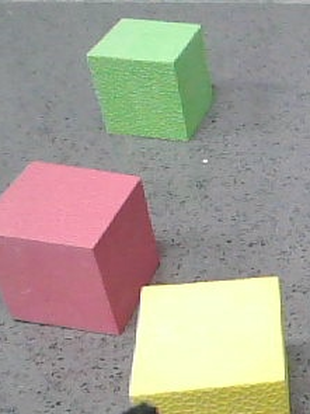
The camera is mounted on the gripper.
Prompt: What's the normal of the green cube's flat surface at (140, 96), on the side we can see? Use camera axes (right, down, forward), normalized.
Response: x=-0.34, y=0.61, z=-0.71

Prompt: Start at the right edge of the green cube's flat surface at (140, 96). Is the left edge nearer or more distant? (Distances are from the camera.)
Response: more distant

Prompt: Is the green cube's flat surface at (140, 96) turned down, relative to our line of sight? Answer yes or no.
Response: yes

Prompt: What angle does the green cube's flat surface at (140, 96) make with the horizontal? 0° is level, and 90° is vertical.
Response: 89 deg

